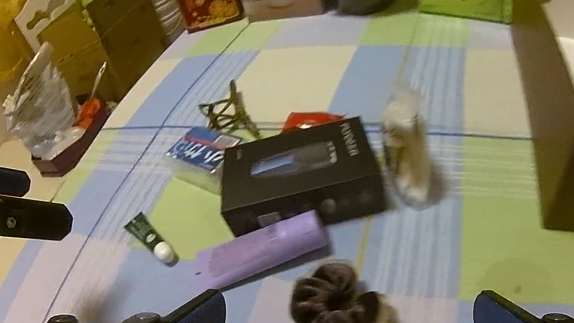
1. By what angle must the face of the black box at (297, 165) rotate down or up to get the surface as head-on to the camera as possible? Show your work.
Normal (right, down, forward): (-0.23, -0.72, -0.65)
Result: turn it 47 degrees down
